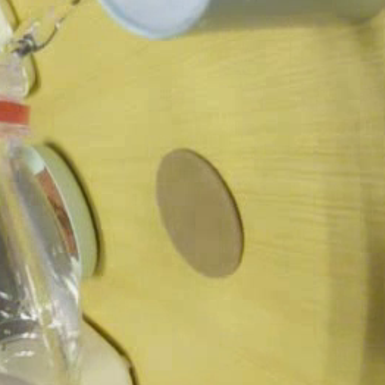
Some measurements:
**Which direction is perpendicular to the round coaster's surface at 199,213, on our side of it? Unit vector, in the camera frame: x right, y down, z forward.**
(-0.79, 0.30, -0.53)

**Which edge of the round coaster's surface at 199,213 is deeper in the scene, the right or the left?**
The left edge

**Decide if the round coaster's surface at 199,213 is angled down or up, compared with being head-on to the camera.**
Down

